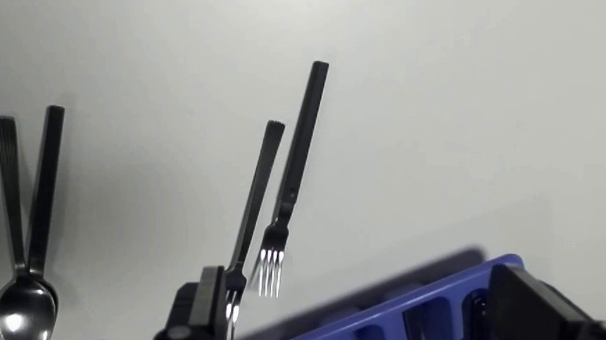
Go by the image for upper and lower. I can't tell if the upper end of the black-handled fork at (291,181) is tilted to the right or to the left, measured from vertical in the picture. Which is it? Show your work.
Ends: upper (322,61); lower (261,295)
Result: Right
